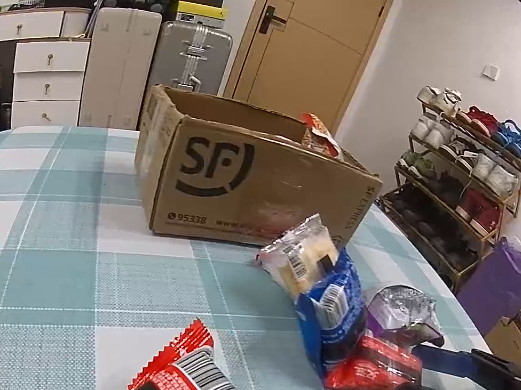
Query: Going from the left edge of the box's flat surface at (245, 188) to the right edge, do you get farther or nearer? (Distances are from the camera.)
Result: farther
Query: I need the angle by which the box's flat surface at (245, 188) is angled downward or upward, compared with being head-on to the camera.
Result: 29° downward
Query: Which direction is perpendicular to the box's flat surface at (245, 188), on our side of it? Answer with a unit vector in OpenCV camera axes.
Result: x=0.31, y=0.48, z=-0.82
